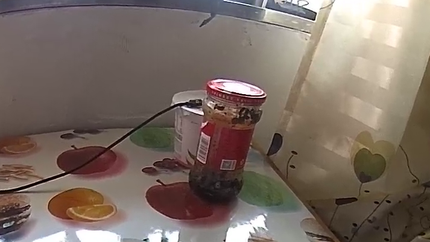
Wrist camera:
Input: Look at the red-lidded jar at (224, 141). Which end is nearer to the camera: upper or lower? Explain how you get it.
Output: Ends: lower (213, 202); upper (237, 80)
Axis, upper to lower (right, down, forward): [-0.15, 0.94, 0.32]
Result: Upper.
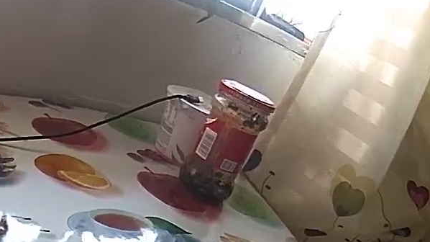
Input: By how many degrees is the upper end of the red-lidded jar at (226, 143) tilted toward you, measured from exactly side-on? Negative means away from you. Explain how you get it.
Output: Ends: upper (253, 89); lower (198, 198)
Axis, lower to upper (right, down, forward): [0.42, -0.88, -0.20]
Result: 14
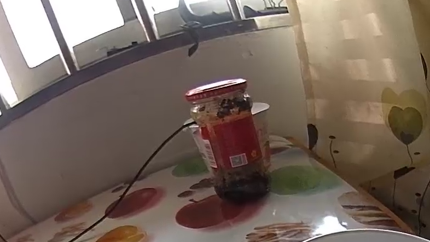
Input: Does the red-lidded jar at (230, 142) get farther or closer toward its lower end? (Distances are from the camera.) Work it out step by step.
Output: Ends: lower (245, 202); upper (213, 82)
Axis, upper to lower (right, down, forward): [0.26, 0.95, 0.18]
Result: Farther.
